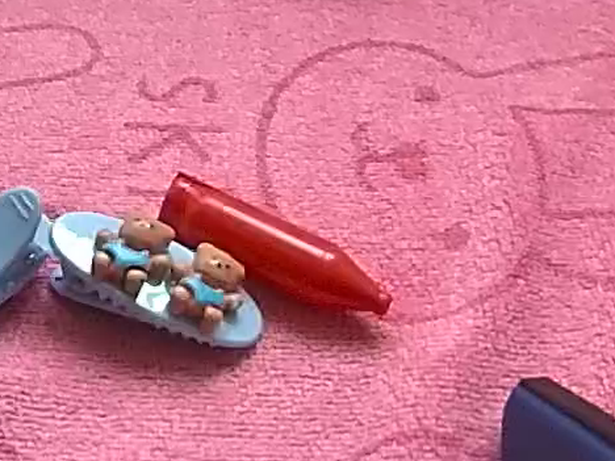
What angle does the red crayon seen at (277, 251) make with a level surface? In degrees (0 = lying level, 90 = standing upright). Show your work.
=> Ends: left (166, 193); right (387, 309)
Axis, right to left (right, down, forward): [-0.88, -0.46, 0.14]
Up: [0.11, -0.65, -0.75]
Result: 5°
